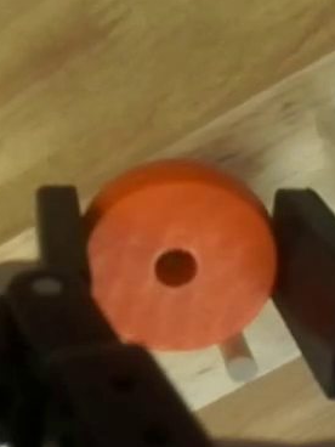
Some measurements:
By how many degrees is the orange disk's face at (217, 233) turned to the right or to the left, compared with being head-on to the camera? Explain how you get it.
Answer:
Normal (right, down, forward): (0.09, 0.26, -0.96)
Result: to the right by 8°
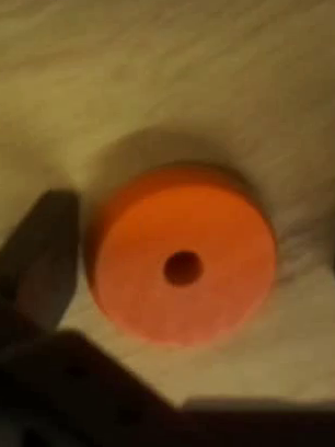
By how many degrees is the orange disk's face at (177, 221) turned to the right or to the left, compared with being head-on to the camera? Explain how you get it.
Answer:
Normal (right, down, forward): (0.19, 0.45, -0.87)
Result: to the right by 13°
